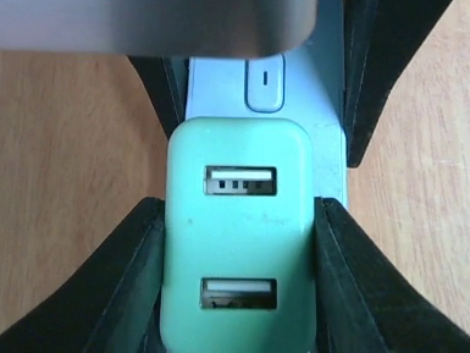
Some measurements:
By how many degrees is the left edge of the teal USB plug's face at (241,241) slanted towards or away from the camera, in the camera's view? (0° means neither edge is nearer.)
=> 0°.
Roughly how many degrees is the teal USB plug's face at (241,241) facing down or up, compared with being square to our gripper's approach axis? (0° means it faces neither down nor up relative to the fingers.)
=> Up by 41°.
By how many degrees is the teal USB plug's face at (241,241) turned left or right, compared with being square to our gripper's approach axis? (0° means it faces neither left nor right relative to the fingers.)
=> Right by 1°.
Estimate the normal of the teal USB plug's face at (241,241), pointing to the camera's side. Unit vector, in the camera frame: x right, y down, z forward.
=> (-0.01, -0.02, -1.00)
